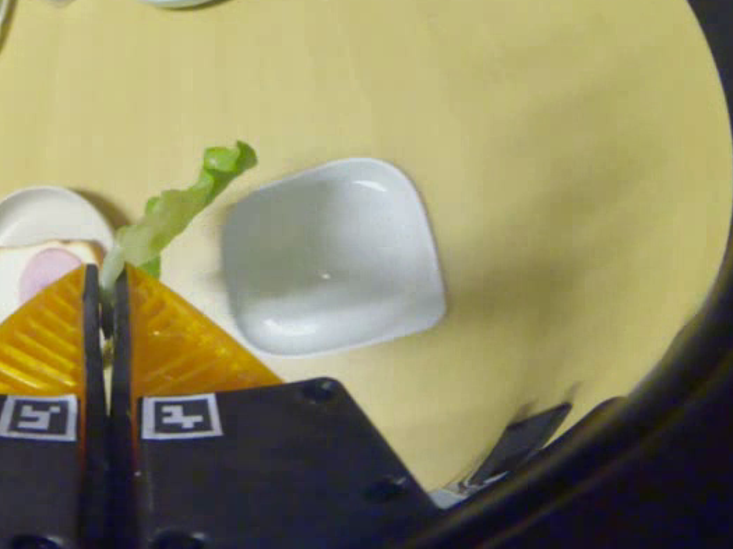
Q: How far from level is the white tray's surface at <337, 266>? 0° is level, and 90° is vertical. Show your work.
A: Normal (right, down, forward): (-0.09, -0.05, -0.99)
Up: (-0.08, -0.06, -1.00)
Result: 1 degree
